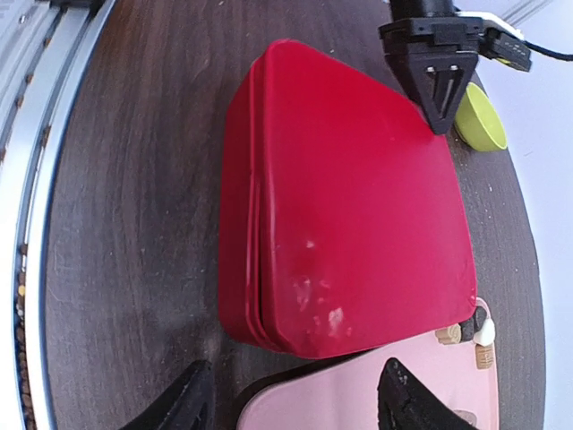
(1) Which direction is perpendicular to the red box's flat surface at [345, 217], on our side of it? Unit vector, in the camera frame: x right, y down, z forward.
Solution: [0.49, -0.28, -0.82]
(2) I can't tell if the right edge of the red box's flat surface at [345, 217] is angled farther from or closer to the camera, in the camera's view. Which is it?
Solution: Farther from the camera
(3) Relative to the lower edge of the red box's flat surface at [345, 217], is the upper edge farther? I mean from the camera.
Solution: Yes
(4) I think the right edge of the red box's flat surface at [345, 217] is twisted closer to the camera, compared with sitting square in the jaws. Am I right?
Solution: No
